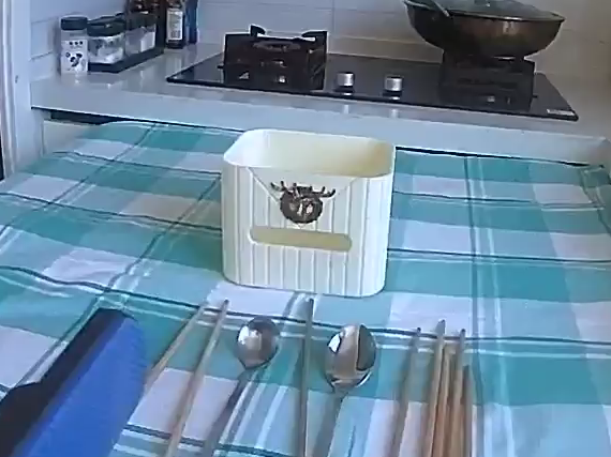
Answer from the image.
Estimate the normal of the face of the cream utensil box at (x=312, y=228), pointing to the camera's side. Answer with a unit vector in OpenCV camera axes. [-0.15, 0.41, -0.90]
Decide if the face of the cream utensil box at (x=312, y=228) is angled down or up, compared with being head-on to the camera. Down.
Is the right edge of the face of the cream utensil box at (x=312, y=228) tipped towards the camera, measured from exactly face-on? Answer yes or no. Yes.
